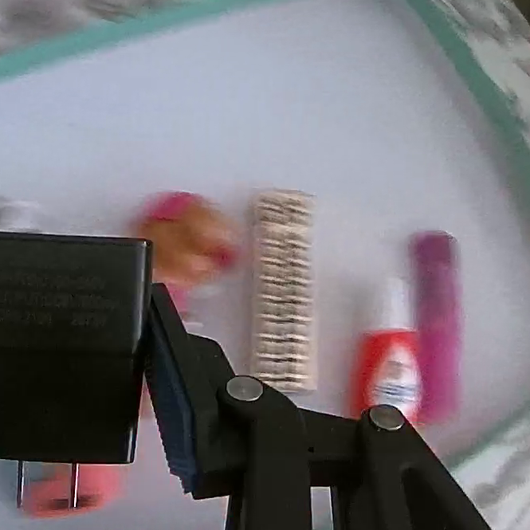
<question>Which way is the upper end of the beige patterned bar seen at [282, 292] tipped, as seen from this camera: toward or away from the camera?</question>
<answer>away</answer>
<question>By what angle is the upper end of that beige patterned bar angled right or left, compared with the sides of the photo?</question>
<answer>left by 1°</answer>
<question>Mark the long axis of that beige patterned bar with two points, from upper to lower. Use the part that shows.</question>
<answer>[277, 189] and [281, 394]</answer>
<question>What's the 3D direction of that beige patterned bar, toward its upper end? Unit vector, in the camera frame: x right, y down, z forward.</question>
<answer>(-0.05, -0.96, 0.27)</answer>
